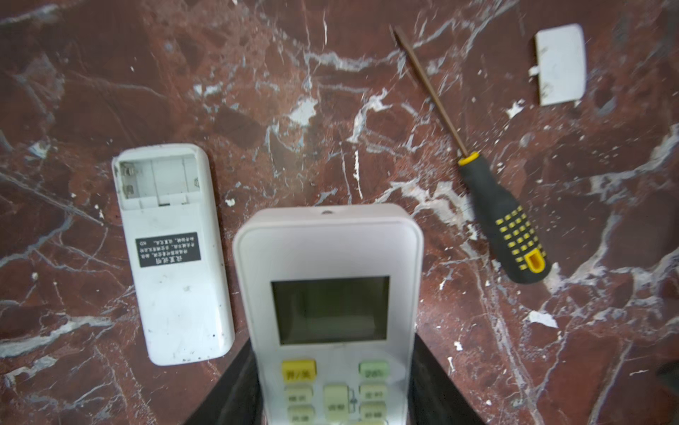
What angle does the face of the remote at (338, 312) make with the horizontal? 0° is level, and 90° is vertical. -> 14°.
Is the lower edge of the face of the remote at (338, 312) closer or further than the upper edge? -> Further.
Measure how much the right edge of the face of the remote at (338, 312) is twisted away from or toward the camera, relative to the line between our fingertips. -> 1° away.
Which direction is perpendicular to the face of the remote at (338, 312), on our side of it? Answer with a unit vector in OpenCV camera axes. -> x=0.03, y=0.33, z=-0.94
